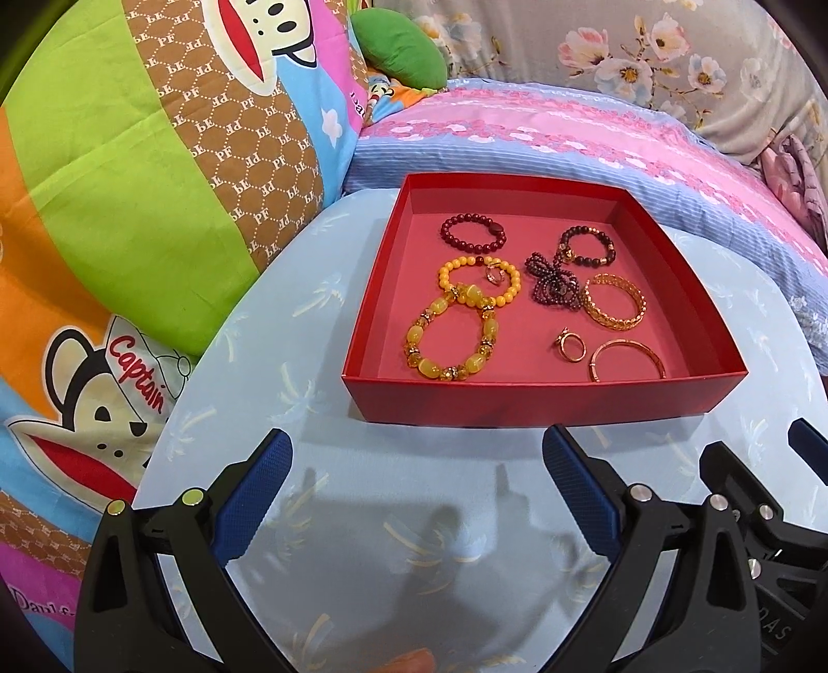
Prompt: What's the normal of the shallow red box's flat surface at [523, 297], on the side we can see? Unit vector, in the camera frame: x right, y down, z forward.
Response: [-0.09, -0.63, -0.77]

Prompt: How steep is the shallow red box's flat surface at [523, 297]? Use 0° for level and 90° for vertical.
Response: 0°

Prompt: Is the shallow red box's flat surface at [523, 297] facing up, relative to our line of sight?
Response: yes

